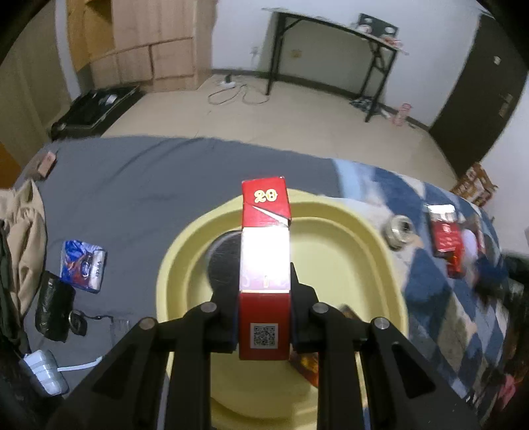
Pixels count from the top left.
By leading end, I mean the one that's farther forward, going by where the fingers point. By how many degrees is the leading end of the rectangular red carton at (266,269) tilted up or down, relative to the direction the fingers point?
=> up by 57 degrees
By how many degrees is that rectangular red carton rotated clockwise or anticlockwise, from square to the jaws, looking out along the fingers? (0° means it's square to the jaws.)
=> clockwise by 1 degree
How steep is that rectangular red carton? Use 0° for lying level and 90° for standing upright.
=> 9 degrees
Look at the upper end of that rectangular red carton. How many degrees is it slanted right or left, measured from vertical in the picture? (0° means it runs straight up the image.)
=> 0 degrees
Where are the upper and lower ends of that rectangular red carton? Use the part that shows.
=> (266,176) and (265,360)
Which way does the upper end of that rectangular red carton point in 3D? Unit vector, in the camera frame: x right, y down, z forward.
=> x=0.00, y=-0.94, z=0.34
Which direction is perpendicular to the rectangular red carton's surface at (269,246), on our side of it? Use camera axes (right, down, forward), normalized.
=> x=-0.04, y=-0.37, z=-0.93
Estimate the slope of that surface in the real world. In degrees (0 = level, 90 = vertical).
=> 11 degrees
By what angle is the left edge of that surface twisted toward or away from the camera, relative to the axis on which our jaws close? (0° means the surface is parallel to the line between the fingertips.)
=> away by 4 degrees
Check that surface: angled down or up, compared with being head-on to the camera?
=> up
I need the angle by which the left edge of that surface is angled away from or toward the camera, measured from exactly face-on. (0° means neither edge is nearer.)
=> away by 1 degree
